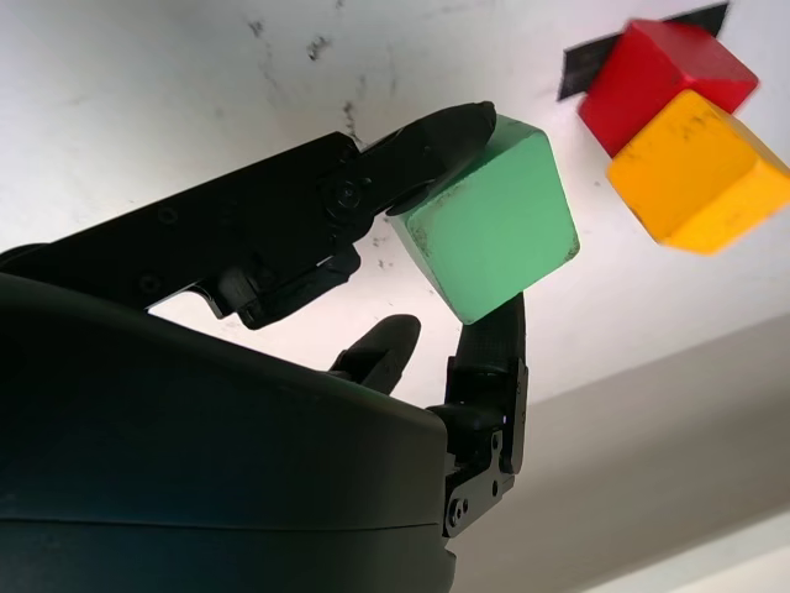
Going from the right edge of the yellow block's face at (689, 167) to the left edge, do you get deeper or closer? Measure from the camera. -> deeper
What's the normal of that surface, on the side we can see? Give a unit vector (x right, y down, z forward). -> (-0.82, -0.02, -0.57)
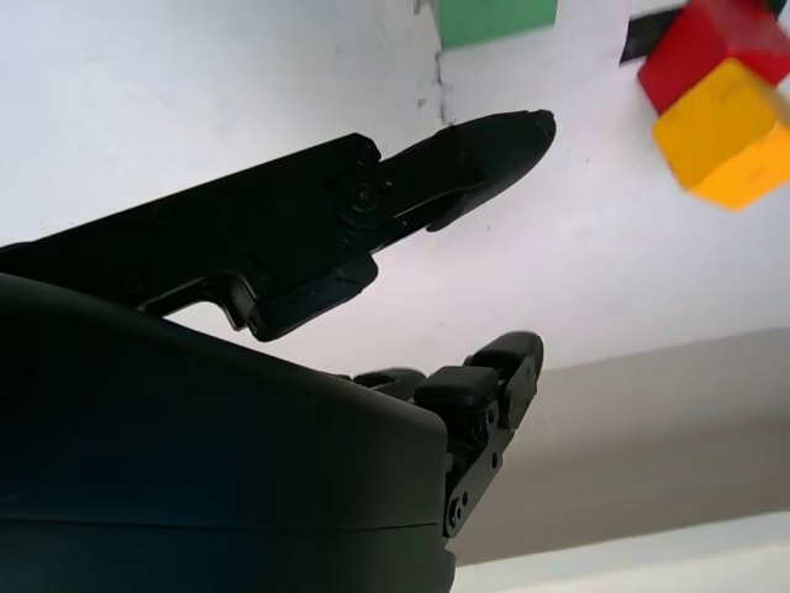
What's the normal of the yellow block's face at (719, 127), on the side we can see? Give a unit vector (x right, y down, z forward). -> (-0.87, -0.09, -0.48)
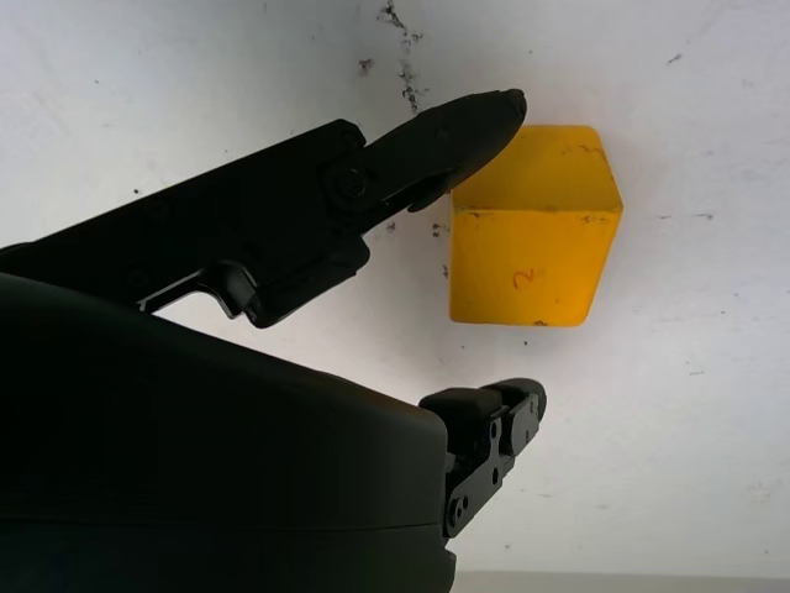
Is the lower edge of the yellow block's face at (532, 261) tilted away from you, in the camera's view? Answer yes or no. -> yes
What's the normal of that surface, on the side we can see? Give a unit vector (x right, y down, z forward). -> (-0.09, 0.69, -0.72)
